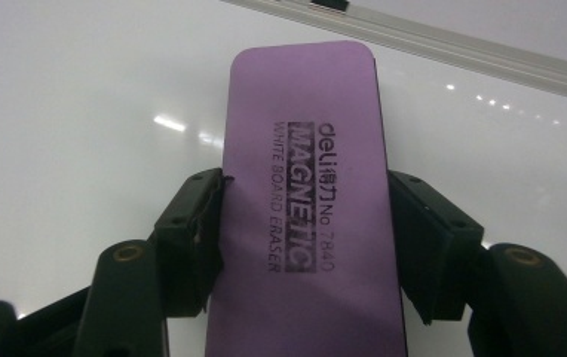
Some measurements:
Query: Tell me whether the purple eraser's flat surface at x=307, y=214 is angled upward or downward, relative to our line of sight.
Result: upward
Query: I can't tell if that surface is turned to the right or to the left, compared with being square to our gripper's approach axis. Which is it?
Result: to the left
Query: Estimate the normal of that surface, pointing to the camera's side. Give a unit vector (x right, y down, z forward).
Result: x=-0.08, y=-0.30, z=-0.95
